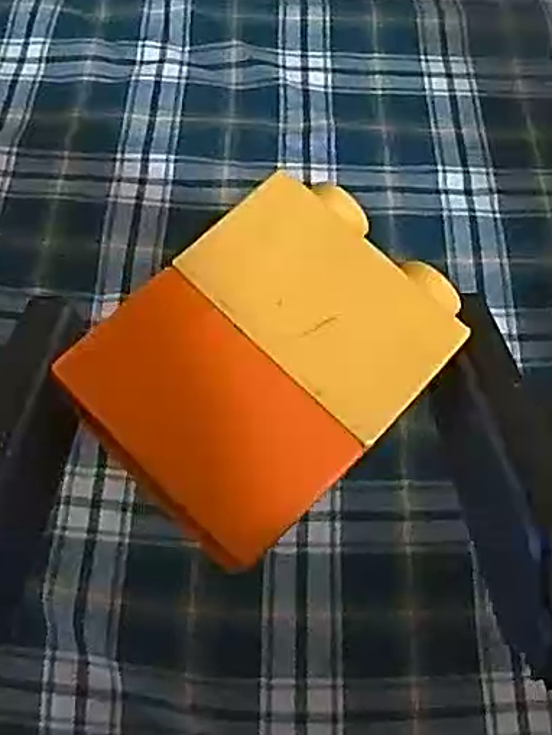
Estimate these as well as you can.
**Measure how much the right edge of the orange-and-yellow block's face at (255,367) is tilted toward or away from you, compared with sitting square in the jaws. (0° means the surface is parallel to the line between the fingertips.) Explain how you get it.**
Normal (right, down, forward): [0.06, -0.27, -0.96]
Line between the fingertips: [1.00, 0.00, 0.03]
Result: 2 degrees away.

